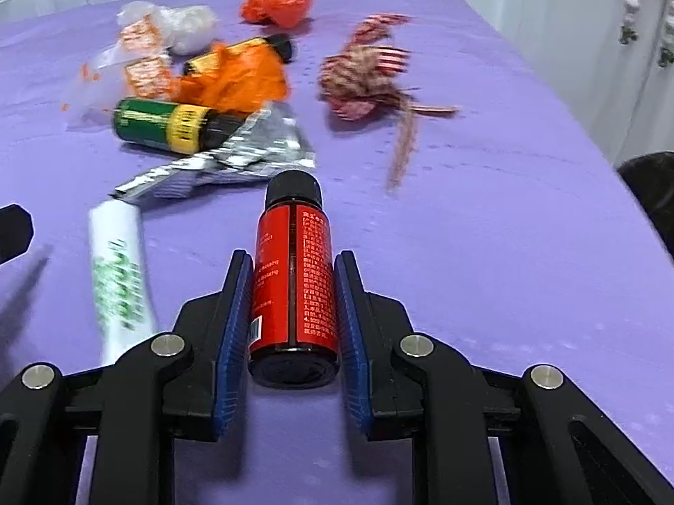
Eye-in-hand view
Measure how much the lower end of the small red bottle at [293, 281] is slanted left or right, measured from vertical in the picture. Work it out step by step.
Ends: lower [293, 389]; upper [293, 172]
Result: 0°
